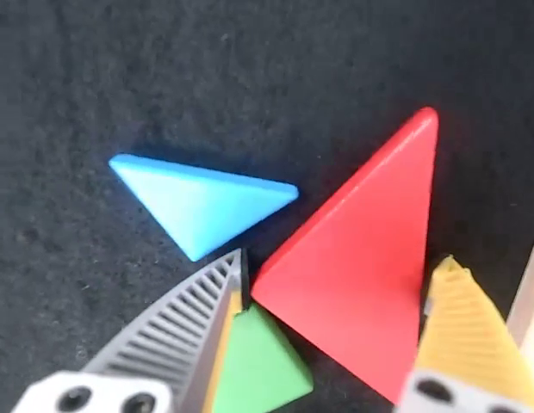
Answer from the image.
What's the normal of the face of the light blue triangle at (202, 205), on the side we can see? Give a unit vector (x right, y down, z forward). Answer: x=0.03, y=0.39, z=-0.92
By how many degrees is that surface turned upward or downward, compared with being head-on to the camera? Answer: down by 23°
